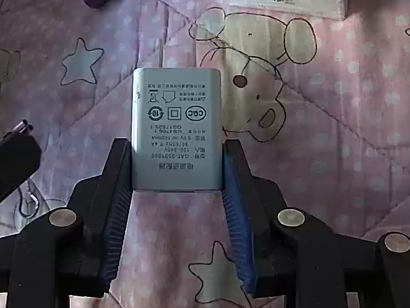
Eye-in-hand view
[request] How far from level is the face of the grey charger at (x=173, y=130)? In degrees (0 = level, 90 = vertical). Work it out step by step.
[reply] Normal (right, down, forward): x=0.06, y=-0.10, z=-0.99
Up: x=-0.37, y=-0.12, z=-0.92
Result: 25 degrees
